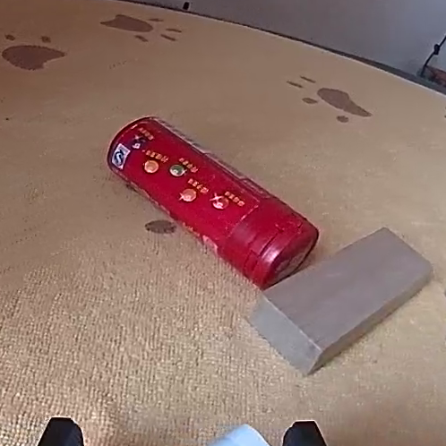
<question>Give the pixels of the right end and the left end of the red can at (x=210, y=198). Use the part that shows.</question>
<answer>(x=298, y=267) and (x=120, y=130)</answer>
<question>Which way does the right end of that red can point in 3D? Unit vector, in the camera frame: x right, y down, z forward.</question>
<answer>[0.71, 0.56, -0.42]</answer>
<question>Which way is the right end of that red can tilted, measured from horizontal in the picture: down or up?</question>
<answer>down</answer>
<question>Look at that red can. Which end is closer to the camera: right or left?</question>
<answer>right</answer>
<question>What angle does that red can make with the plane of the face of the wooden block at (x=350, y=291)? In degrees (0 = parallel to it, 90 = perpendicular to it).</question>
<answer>2°</answer>
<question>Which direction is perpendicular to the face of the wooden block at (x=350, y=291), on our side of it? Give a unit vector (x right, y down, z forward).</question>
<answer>[0.29, -0.76, -0.59]</answer>
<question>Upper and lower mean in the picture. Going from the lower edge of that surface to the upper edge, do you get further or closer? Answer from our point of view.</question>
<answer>further</answer>
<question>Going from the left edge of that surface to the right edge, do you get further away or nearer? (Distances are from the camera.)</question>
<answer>further away</answer>
